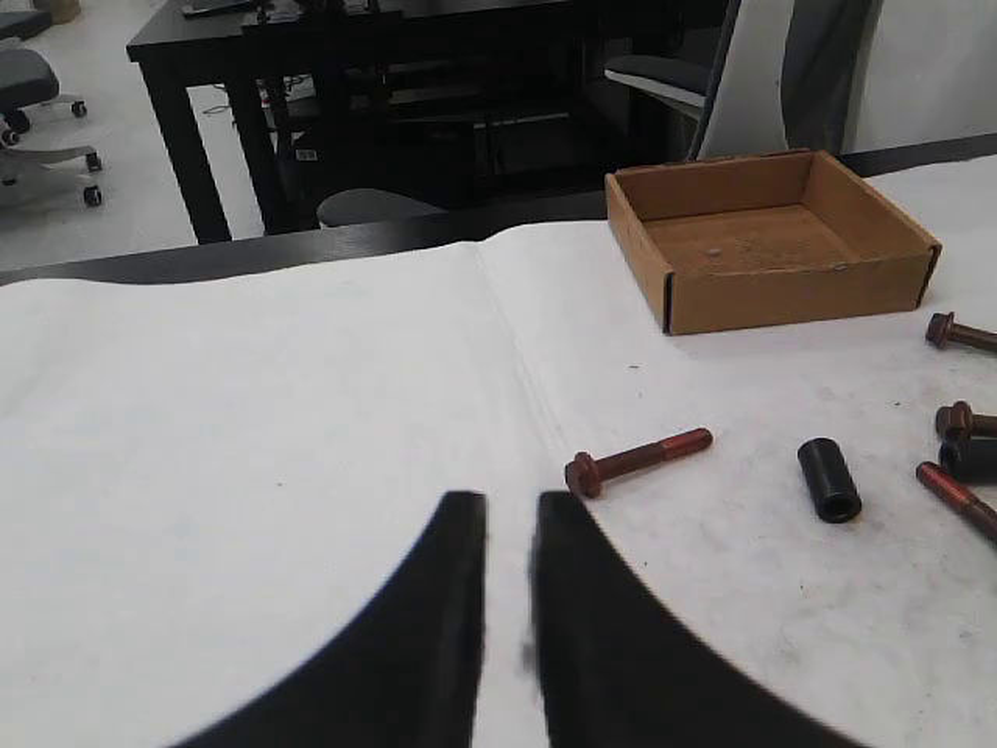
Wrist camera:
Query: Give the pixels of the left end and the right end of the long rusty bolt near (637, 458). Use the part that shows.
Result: (566, 482) and (711, 434)
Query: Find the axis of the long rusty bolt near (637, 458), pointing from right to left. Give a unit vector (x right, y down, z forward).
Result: x=-0.89, y=0.22, z=-0.41
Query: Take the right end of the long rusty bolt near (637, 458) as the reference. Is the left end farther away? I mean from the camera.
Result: no
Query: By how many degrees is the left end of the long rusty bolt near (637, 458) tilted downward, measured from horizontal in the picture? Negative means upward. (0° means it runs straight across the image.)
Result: 18
